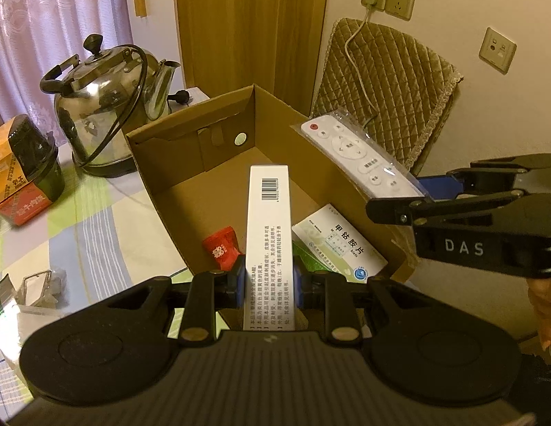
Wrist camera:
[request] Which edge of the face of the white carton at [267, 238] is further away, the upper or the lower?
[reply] the upper edge
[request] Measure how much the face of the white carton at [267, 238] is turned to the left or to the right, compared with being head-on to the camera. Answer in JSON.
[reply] {"direction": "none", "degrees": 0}
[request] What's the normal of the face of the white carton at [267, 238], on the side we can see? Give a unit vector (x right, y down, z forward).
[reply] x=0.02, y=-0.50, z=-0.86
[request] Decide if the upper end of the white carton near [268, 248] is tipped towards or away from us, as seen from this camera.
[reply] away
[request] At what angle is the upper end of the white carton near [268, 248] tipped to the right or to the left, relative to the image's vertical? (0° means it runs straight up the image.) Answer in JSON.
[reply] {"direction": "none", "degrees": 0}
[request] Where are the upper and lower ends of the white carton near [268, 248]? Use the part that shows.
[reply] [269, 165] and [268, 330]
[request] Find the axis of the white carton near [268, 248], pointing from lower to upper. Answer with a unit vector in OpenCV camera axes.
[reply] x=-0.01, y=-0.87, z=0.50
